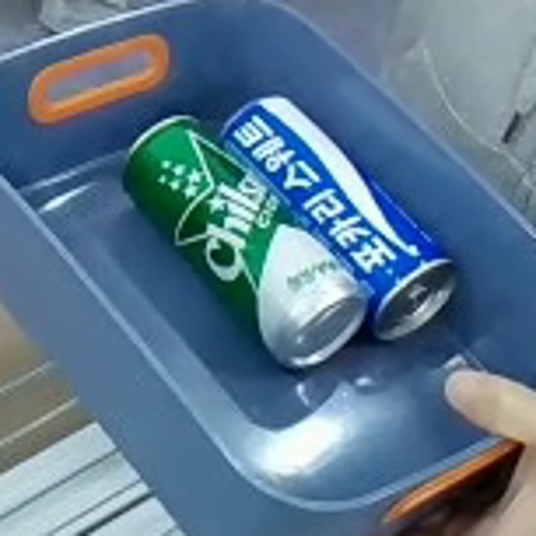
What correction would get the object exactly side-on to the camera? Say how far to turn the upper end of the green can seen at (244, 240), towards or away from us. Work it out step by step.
Ends: upper (142, 136); lower (343, 347)
Axis, lower to upper (right, down, forward): x=-0.61, y=-0.67, z=0.42
Result: Turn it 27° towards us.
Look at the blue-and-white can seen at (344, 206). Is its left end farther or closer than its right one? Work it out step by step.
Ends: left (242, 107); right (443, 308)
Axis, right to left (right, down, forward): x=-0.62, y=-0.66, z=0.42
Result: Farther.
